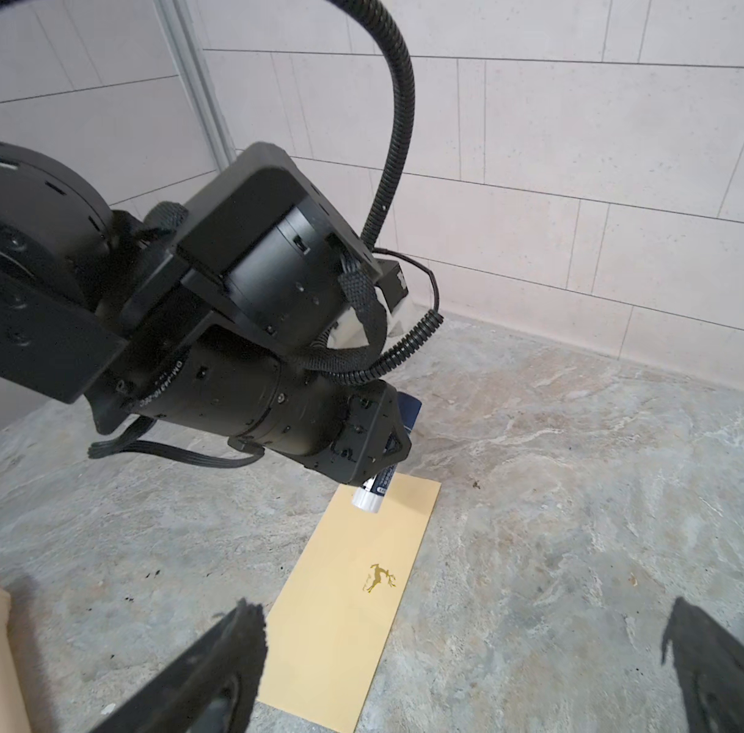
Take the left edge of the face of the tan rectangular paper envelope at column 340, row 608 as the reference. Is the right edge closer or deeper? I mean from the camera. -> closer
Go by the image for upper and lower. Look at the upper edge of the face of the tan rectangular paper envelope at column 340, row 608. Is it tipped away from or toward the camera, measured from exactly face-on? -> away from the camera
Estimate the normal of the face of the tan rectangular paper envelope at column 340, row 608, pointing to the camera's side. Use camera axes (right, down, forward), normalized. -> x=-0.16, y=-0.77, z=-0.62
